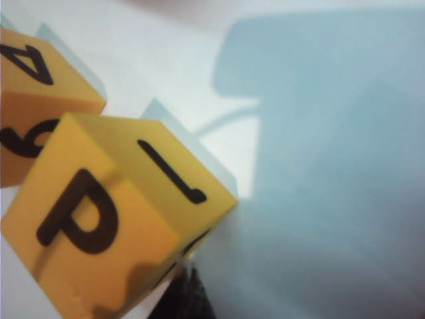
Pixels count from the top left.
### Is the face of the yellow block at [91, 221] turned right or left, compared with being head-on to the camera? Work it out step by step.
Normal (right, down, forward): [-0.37, 0.06, -0.93]
Result: Left.

